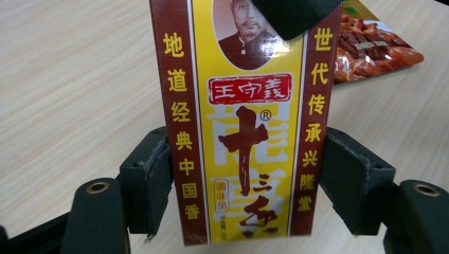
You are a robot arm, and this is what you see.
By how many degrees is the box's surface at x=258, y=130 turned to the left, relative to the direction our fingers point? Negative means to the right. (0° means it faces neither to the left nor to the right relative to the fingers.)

-2

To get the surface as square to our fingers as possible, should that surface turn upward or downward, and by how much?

Turn it 6° upward

